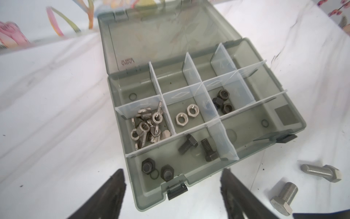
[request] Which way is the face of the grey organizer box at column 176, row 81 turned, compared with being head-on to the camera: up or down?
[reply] Up
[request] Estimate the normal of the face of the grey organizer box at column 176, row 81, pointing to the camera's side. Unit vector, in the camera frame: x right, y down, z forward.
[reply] [0.10, -0.32, -0.94]
